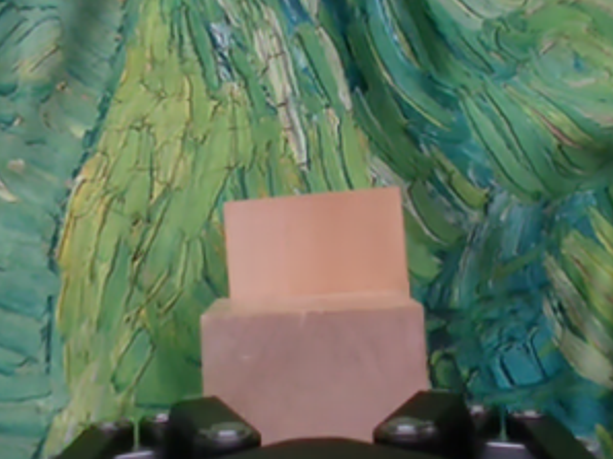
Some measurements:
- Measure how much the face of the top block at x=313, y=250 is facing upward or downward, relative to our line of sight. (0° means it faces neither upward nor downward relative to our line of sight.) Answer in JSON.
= {"direction": "up", "degrees": 7}
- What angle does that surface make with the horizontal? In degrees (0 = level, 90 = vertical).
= 9 deg
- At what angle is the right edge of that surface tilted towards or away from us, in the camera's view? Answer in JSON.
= {"direction": "towards", "degrees": 1}
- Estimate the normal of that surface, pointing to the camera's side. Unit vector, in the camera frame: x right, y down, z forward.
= (-0.03, -0.15, -0.99)
